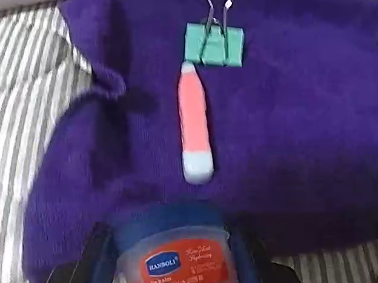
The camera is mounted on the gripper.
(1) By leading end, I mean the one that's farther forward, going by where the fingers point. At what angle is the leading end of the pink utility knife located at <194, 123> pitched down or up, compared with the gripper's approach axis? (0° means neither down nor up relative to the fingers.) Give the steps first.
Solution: Ends: upper <187, 62>; lower <200, 184>
Axis, lower to upper (right, down, forward): (-0.08, -0.81, 0.58)
Fingers: (-0.05, -0.27, 0.96)
Result: up by 38°
